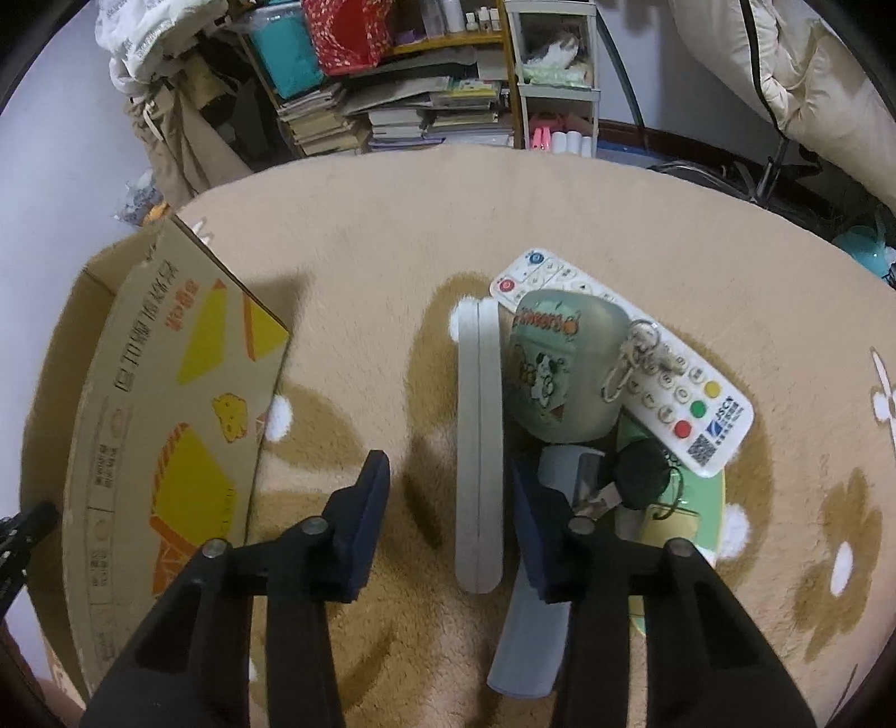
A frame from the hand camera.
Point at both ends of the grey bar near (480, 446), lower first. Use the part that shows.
(478, 593) and (477, 297)
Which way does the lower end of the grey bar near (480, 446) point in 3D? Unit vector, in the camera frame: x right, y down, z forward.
(-0.02, 0.92, -0.38)
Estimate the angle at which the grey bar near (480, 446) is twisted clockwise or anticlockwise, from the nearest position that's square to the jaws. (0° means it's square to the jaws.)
clockwise by 1°
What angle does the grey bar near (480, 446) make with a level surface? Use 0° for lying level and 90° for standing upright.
3°
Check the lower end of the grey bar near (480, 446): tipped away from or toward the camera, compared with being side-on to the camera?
toward the camera
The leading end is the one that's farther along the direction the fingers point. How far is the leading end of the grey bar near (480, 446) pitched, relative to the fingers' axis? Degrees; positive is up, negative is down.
54
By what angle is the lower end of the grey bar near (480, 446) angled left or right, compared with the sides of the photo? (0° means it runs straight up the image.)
0°
